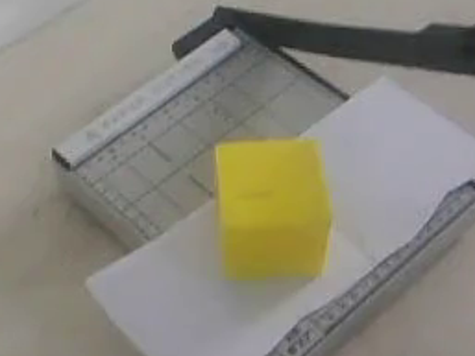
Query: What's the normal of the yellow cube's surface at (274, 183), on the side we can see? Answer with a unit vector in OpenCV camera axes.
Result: x=0.01, y=-0.60, z=-0.80
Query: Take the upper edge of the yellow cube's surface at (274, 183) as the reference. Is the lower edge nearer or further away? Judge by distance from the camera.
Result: nearer
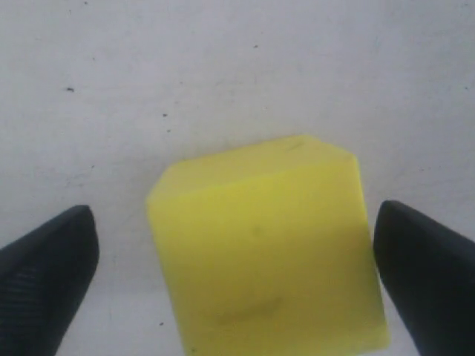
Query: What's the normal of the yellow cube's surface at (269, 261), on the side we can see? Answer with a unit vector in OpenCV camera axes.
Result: x=0.07, y=0.13, z=-0.99
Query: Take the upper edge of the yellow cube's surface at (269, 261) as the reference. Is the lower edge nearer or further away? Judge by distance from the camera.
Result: further away
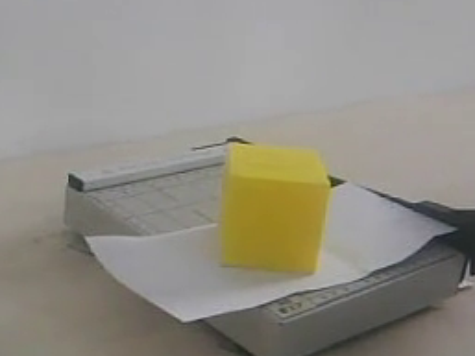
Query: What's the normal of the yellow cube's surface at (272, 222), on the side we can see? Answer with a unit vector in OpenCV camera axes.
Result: x=0.05, y=0.37, z=-0.93
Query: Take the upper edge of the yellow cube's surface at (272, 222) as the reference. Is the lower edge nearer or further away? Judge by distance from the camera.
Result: further away
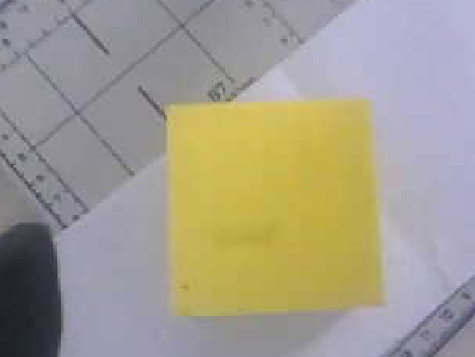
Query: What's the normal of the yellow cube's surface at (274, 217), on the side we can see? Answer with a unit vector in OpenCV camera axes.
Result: x=0.01, y=-0.16, z=-0.99
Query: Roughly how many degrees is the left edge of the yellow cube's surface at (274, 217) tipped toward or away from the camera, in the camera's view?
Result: 3 degrees toward
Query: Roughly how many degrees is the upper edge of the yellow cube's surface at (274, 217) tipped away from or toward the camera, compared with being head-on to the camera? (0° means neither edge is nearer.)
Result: 6 degrees away
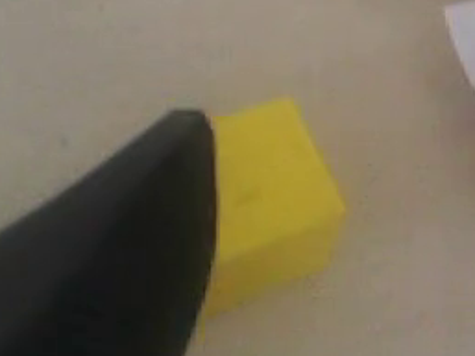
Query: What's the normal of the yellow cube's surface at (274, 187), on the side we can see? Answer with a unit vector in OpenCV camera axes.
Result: x=0.06, y=-0.48, z=-0.87
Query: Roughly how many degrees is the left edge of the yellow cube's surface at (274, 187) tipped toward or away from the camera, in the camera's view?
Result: 6 degrees toward
